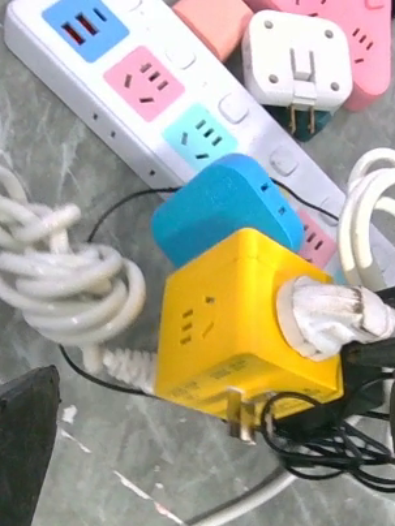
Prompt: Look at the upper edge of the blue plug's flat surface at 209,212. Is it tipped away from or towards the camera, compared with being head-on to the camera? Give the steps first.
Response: Normal (right, down, forward): x=-0.46, y=0.37, z=-0.81
Result: Towards

